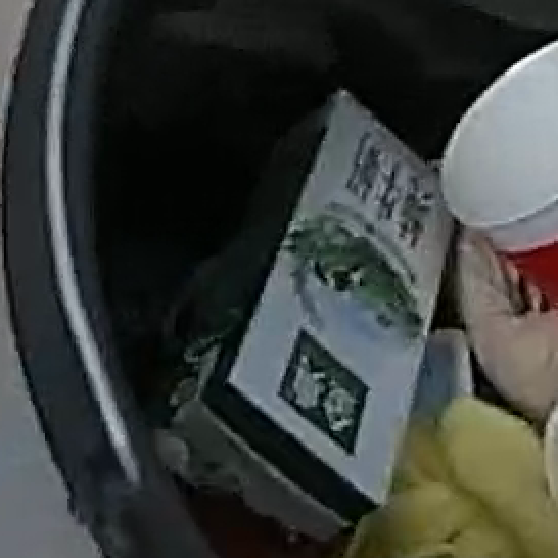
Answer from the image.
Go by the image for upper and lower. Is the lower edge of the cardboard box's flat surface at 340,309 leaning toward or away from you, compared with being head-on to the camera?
toward
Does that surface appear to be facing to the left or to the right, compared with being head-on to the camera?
right
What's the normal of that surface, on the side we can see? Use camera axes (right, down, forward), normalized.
(0.65, -0.44, -0.62)
